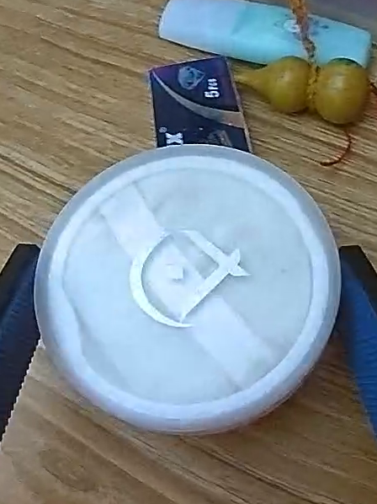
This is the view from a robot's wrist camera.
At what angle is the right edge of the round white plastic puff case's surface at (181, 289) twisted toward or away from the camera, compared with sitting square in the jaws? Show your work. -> Normal (right, down, forward): x=-0.06, y=-0.39, z=-0.92
Line between the fingertips: x=1.00, y=0.00, z=0.01
Result: 4° toward
